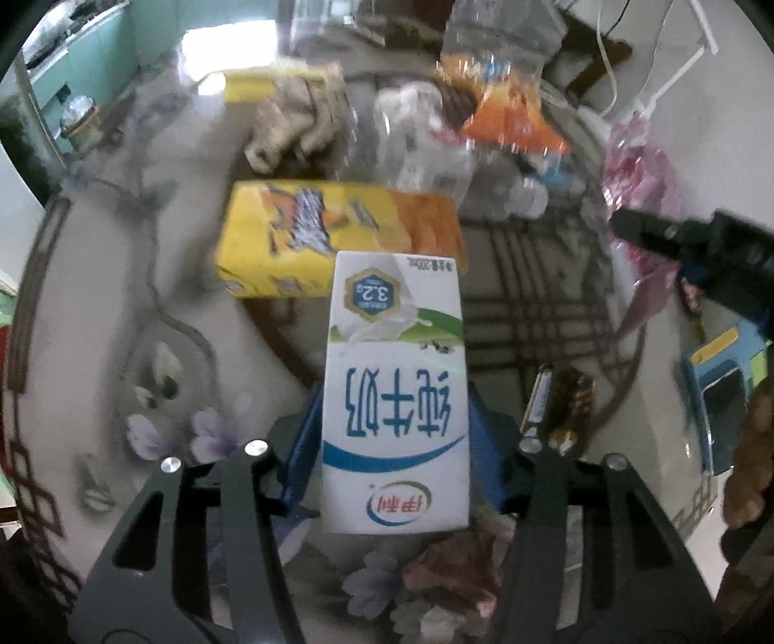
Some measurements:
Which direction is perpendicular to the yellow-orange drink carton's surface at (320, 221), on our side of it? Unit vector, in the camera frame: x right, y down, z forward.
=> [0.22, -0.30, -0.93]
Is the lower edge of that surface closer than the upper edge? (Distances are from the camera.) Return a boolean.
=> True
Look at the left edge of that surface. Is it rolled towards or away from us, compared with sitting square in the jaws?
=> Towards us
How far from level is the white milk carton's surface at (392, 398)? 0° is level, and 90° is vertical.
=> 10 degrees
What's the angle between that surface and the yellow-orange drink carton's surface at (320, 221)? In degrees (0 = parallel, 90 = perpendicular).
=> 11 degrees
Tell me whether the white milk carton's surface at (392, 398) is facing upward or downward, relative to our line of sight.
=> Upward
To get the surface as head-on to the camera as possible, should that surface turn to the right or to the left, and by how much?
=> Turn it to the left by 5 degrees
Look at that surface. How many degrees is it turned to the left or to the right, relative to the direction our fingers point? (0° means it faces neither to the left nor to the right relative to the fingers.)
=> To the right by 6 degrees
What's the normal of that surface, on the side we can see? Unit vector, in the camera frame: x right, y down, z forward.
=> [0.06, -0.39, -0.92]
